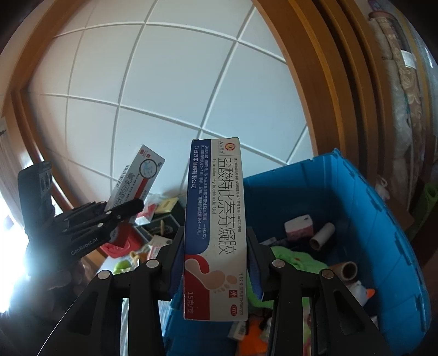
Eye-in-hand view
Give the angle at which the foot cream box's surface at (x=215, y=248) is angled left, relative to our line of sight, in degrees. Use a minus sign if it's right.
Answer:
4
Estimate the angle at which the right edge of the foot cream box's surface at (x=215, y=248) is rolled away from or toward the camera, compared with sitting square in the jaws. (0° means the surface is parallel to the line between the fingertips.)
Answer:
Toward by 4°.
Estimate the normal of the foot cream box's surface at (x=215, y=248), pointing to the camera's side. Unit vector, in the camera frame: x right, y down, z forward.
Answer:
x=-0.05, y=-0.44, z=-0.90
